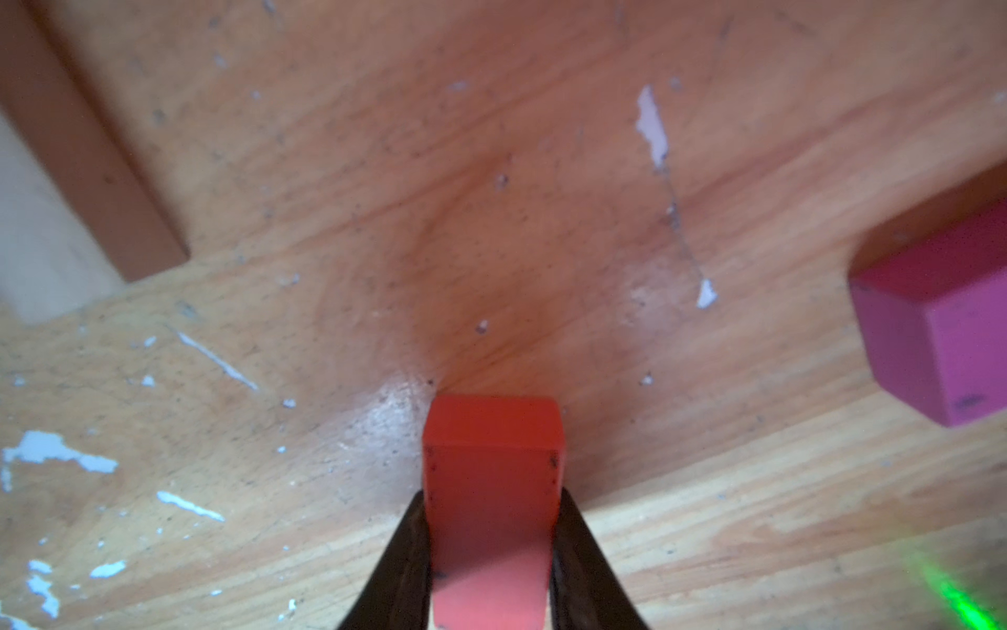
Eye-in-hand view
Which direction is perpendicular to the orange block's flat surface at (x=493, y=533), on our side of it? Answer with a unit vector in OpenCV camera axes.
[-0.03, 0.33, -0.94]

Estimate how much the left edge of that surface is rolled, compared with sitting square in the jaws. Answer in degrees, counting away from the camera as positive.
3

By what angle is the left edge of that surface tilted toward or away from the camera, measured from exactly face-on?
away by 5 deg

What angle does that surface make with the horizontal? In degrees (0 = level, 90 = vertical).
4 deg

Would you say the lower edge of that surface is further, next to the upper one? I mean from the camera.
yep

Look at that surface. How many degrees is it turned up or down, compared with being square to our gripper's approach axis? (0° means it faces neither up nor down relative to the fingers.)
up by 8 deg

